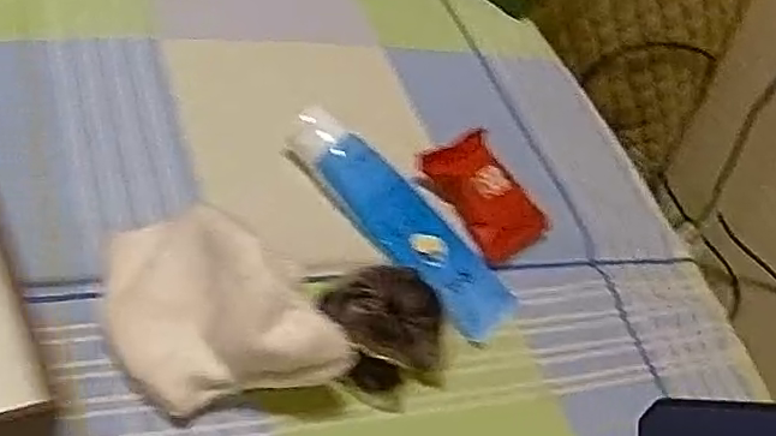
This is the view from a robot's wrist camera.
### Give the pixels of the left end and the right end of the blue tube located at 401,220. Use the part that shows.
296,122 and 502,323

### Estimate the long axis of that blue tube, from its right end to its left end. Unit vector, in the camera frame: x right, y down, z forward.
x=-0.72, y=-0.69, z=-0.03

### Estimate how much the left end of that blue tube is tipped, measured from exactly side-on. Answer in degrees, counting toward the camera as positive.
2

